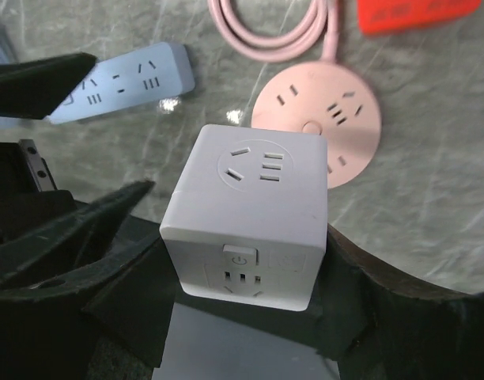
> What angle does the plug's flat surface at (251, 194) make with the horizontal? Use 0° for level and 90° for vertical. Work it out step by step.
Normal (right, down, forward): (-0.05, -0.64, -0.77)
Up: (-0.36, 0.40, -0.84)
Result: 65 deg
